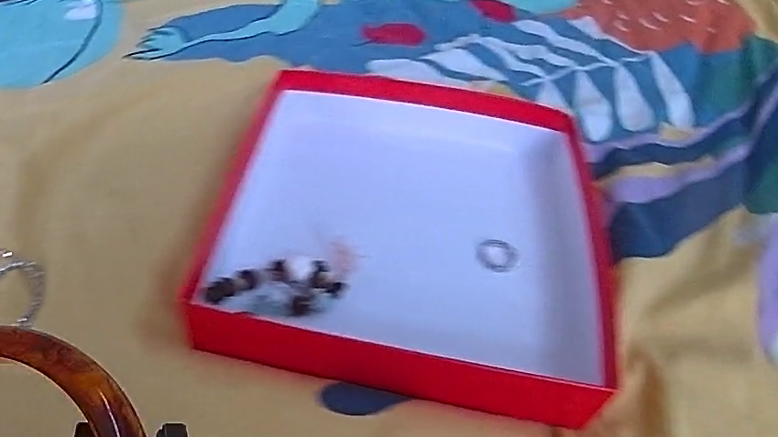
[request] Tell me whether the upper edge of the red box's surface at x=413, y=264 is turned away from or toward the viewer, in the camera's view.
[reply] away
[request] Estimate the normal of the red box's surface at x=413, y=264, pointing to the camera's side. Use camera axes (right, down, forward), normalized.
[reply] x=0.11, y=-0.72, z=-0.69
